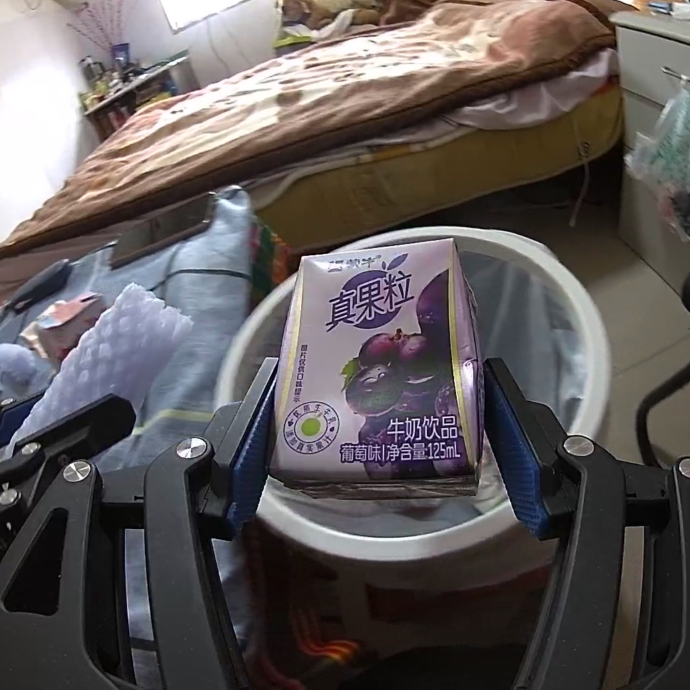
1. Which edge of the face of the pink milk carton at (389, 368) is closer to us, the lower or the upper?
Lower
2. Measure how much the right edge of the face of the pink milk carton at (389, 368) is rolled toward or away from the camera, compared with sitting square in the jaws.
Toward by 12°
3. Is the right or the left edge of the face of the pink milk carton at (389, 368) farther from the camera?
Left
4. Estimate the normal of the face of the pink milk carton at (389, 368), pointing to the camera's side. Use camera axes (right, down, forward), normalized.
[-0.27, -0.47, -0.84]
